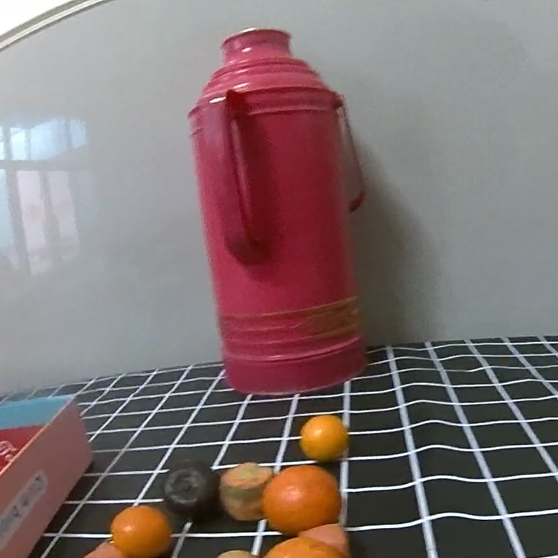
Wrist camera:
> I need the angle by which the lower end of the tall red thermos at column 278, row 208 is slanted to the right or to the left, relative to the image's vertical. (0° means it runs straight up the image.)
5° to the right
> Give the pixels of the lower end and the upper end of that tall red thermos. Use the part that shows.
column 295, row 394 and column 265, row 27
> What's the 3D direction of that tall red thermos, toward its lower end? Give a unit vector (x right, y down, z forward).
x=0.10, y=0.99, z=0.13
